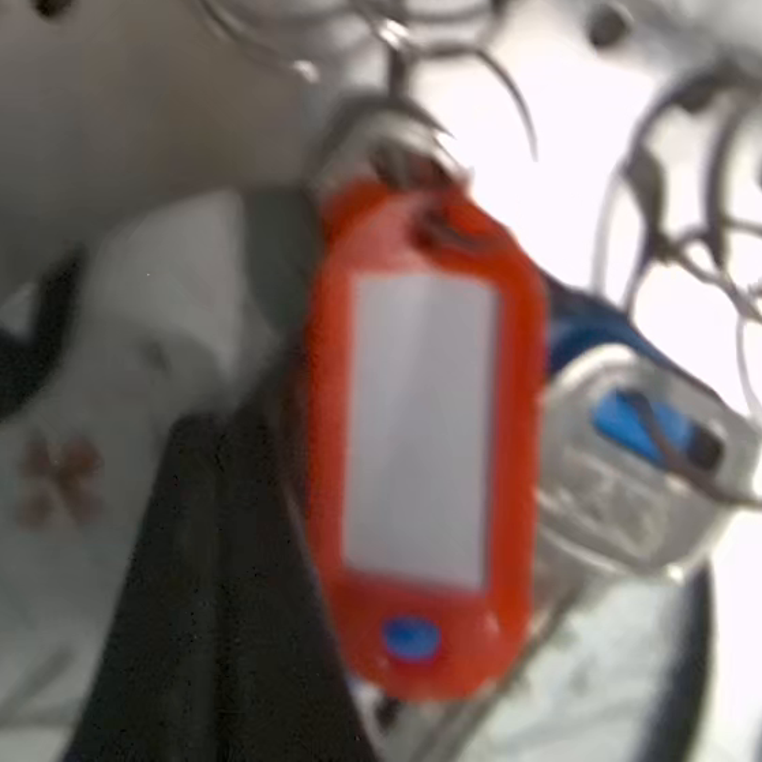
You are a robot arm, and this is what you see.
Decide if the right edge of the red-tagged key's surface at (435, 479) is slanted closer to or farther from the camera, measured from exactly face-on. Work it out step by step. Normal (right, down, forward): (0.11, 0.46, -0.88)
Result: Farther from the camera
